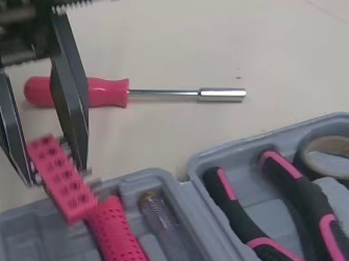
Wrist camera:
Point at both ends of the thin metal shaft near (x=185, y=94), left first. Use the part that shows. (x=129, y=93) and (x=245, y=95)
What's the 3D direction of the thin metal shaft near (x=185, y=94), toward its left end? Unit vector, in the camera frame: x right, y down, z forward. x=-1.00, y=-0.07, z=0.04
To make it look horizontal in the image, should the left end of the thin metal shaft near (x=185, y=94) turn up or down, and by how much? turn it 1° down
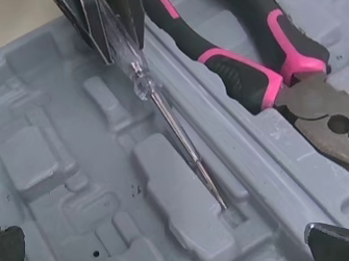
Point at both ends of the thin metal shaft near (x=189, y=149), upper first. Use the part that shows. (x=152, y=89) and (x=225, y=209)
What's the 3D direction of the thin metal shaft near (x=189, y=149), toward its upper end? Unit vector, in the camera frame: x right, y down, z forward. x=-0.45, y=-0.73, z=0.52
